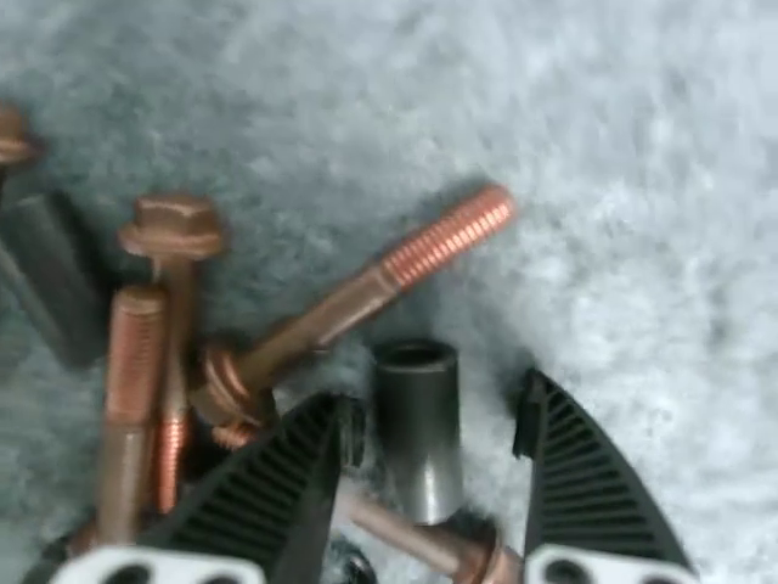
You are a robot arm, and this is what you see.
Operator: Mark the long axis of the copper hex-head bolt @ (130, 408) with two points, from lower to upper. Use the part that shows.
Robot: (116, 544) and (144, 285)
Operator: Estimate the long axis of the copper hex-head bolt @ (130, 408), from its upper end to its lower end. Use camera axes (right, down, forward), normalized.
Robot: (-0.23, 0.93, 0.29)
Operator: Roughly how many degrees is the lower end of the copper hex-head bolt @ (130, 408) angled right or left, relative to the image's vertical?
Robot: left by 6°
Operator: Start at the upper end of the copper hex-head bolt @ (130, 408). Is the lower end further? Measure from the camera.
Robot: yep
